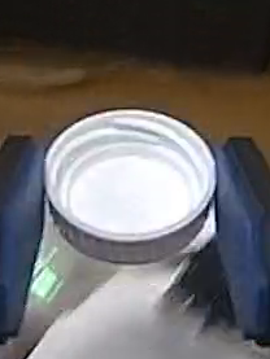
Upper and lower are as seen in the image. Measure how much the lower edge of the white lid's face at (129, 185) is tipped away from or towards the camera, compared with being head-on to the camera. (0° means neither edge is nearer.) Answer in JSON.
{"direction": "towards", "degrees": 40}
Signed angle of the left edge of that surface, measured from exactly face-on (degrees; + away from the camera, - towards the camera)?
3
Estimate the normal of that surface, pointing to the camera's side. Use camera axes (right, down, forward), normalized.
[-0.04, -0.65, -0.76]
